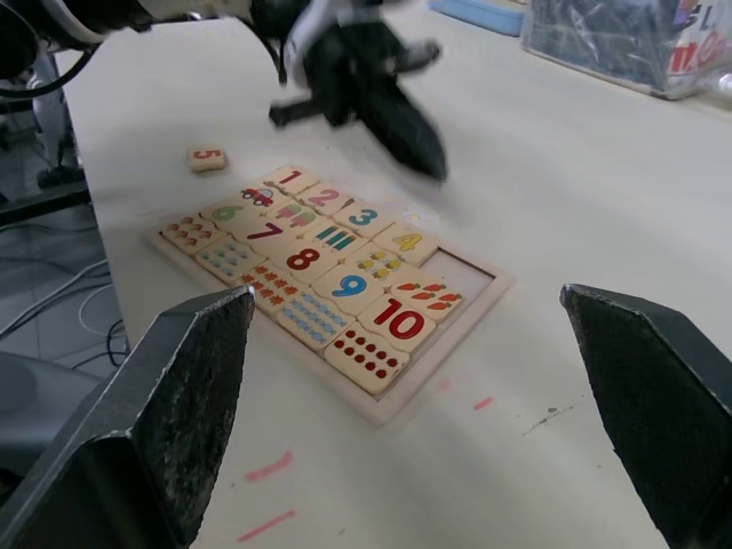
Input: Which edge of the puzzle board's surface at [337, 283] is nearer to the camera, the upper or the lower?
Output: the lower edge
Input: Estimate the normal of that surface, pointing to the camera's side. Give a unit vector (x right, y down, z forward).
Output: [0.02, -0.73, -0.69]
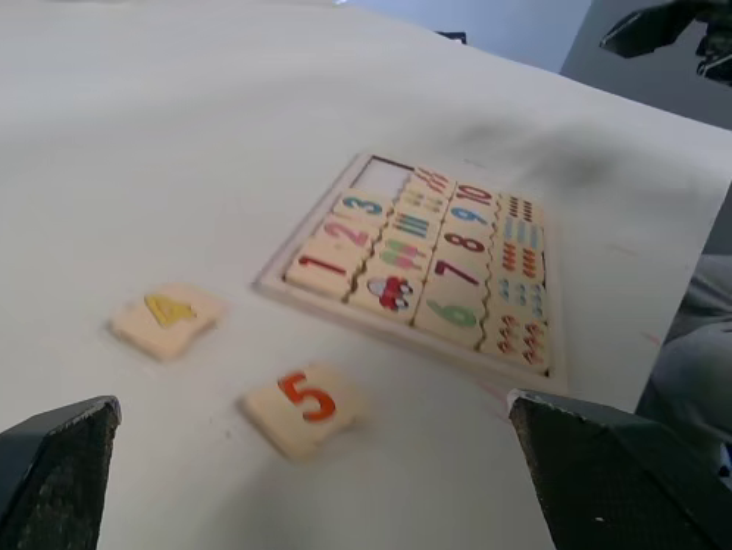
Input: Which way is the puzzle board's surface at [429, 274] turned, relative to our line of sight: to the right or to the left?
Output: right
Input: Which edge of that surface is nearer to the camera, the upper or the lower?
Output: the lower edge
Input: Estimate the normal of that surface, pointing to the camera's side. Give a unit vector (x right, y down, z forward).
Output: [0.31, -0.82, -0.49]
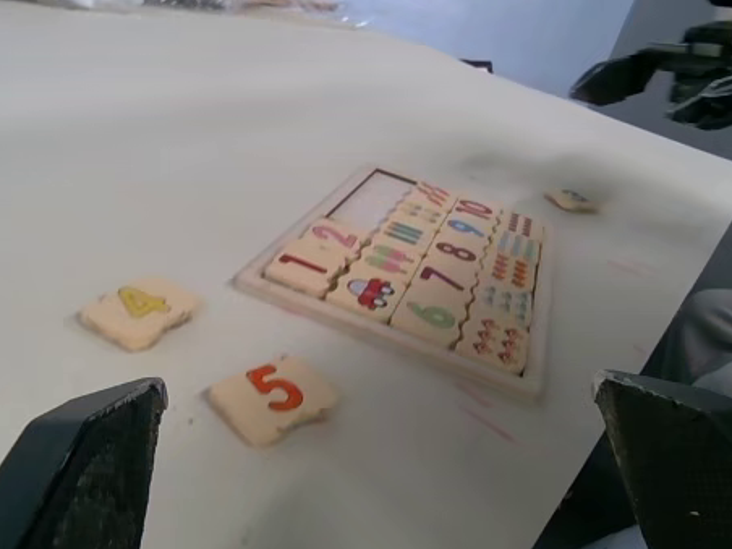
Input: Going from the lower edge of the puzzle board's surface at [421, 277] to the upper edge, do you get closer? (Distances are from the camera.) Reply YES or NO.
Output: NO
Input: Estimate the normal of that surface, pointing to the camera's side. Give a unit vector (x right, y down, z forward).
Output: [0.26, -0.86, -0.44]
